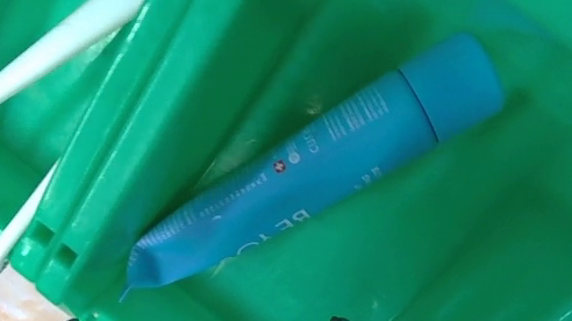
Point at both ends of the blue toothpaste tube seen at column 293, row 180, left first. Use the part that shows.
column 123, row 280 and column 491, row 65

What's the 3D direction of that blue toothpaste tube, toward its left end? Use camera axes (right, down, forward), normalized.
(-0.85, 0.50, 0.16)

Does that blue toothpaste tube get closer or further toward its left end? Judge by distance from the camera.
Further

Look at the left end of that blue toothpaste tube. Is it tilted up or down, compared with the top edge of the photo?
Down

